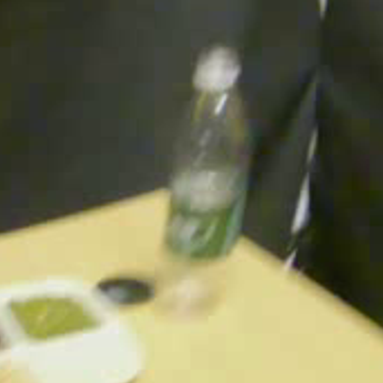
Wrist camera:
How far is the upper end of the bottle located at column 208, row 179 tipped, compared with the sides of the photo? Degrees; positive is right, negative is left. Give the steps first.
Ends: upper column 216, row 48; lower column 183, row 308
Result: 7
